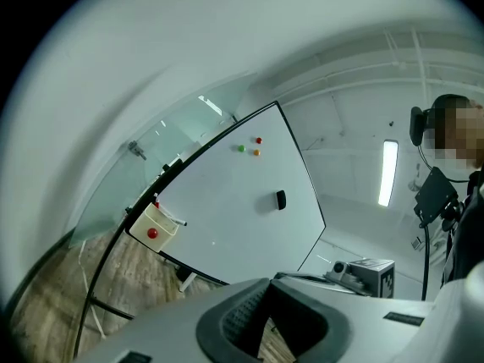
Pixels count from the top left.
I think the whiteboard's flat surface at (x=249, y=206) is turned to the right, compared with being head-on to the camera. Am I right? yes
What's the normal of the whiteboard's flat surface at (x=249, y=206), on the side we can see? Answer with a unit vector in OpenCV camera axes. (0.45, 0.04, -0.89)
